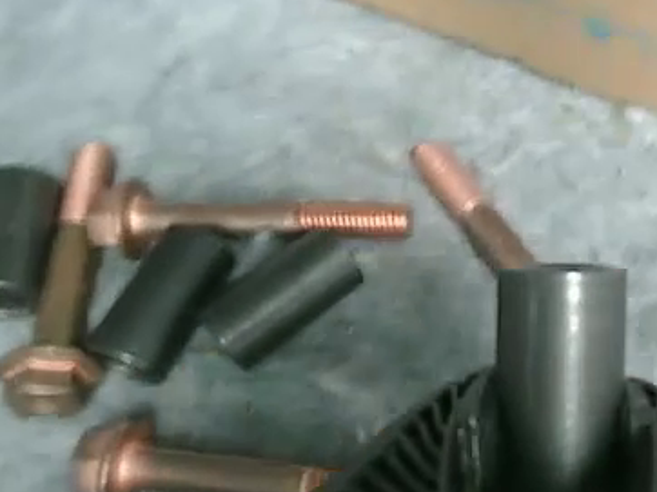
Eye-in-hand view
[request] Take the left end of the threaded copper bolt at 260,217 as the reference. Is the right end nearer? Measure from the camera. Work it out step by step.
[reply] Ends: right 411,217; left 87,217
Axis, left to right (right, down, forward): [0.99, -0.01, -0.14]
Result: Yes
